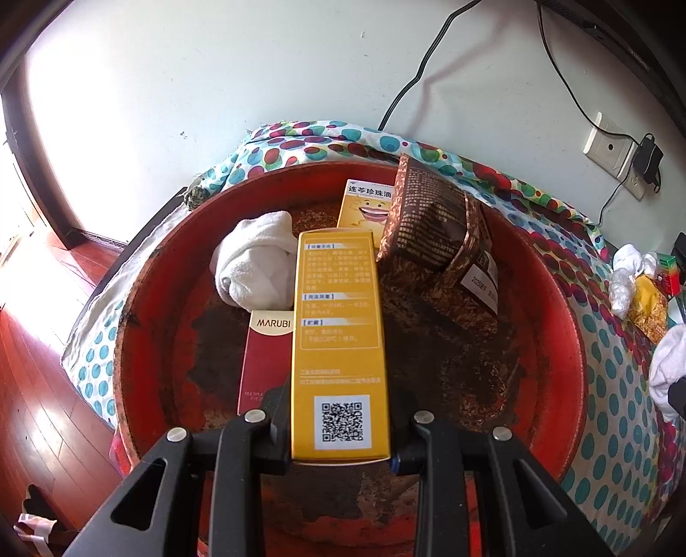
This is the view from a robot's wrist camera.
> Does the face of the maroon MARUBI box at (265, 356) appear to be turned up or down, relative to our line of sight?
up
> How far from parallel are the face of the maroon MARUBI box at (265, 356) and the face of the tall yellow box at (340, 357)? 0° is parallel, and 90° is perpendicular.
7°
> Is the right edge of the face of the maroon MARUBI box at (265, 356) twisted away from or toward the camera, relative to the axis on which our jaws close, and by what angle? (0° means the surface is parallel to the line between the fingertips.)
away from the camera by 1°
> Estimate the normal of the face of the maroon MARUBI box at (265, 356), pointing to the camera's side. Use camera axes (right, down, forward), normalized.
[0.05, -0.60, -0.80]
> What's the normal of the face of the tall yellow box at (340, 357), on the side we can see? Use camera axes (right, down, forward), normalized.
[0.03, -0.51, -0.86]
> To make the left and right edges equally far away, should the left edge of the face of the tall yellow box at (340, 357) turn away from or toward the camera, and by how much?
turn it away from the camera by 1°
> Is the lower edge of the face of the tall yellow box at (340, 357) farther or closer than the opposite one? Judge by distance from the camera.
closer
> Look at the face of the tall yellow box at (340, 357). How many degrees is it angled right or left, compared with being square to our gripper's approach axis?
0°
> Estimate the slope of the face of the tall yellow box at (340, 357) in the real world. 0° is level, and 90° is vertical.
8°
